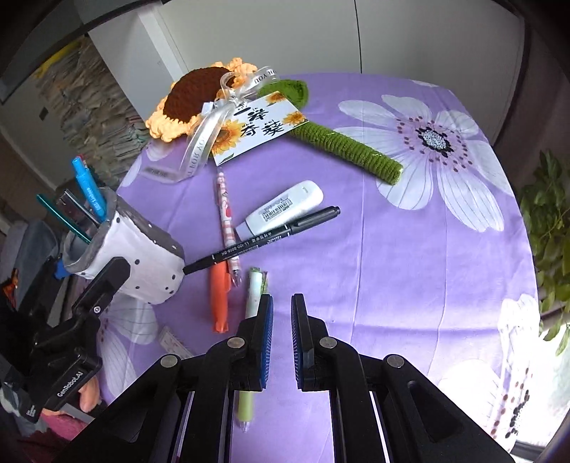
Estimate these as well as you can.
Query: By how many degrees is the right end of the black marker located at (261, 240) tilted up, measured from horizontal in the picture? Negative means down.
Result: 22
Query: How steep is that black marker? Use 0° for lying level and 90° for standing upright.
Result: 4°
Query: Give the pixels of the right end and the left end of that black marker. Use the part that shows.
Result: (339, 209) and (183, 272)
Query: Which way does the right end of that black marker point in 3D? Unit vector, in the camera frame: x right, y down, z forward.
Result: [0.93, -0.37, 0.07]
